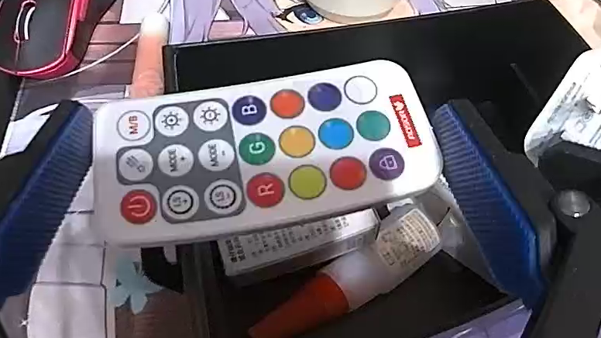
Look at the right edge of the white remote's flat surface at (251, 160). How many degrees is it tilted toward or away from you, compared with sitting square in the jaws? 0 degrees.
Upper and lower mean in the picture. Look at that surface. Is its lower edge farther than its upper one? No.
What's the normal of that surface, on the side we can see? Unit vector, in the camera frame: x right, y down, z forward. x=0.08, y=-0.35, z=-0.93
